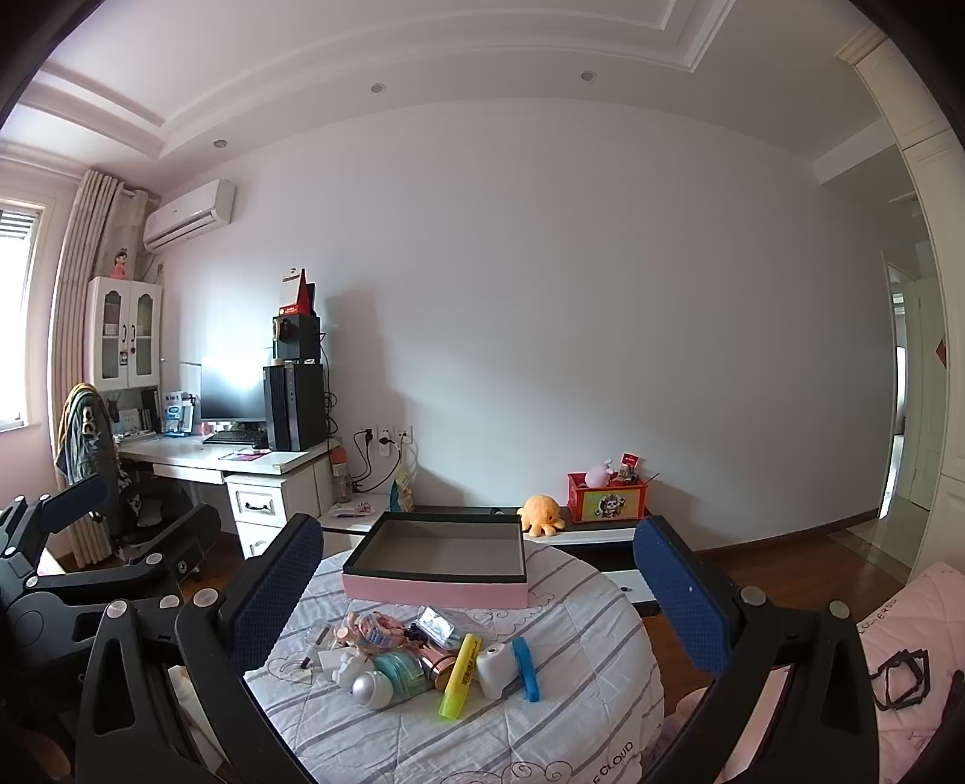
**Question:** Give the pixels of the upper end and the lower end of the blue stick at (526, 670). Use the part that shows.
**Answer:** (518, 637) and (534, 702)

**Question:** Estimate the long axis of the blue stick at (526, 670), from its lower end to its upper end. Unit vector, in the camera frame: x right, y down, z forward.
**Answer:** x=-0.08, y=-0.09, z=0.99

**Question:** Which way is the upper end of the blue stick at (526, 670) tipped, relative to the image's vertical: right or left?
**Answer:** left

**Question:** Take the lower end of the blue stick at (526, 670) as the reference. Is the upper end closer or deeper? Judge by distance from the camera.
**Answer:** deeper

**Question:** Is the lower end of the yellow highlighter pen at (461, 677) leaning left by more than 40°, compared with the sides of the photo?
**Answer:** no

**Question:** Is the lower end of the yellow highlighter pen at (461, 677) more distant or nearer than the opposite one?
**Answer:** nearer

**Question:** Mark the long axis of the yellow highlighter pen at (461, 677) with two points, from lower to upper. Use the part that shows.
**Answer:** (448, 719) and (473, 633)

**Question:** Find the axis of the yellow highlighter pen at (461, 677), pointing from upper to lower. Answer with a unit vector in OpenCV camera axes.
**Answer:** x=-0.22, y=0.56, z=-0.80

